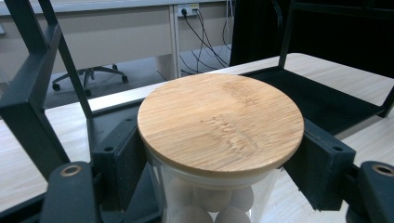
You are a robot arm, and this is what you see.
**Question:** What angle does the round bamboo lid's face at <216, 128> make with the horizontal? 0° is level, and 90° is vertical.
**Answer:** 5 degrees.

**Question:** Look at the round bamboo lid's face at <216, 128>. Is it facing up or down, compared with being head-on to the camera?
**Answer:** Up.

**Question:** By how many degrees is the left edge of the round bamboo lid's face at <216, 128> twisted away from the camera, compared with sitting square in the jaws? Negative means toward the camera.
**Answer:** -1

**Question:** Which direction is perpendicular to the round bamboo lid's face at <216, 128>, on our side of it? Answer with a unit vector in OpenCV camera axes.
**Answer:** [0.01, -0.79, -0.61]

